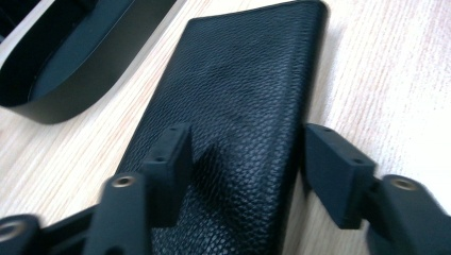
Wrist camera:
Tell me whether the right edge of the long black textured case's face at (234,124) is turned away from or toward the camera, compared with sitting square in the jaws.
Toward.

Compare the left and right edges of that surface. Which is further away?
Left.

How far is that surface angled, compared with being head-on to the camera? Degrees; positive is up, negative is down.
28

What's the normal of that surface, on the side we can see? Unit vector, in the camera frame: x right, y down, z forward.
[-0.41, -0.42, -0.81]

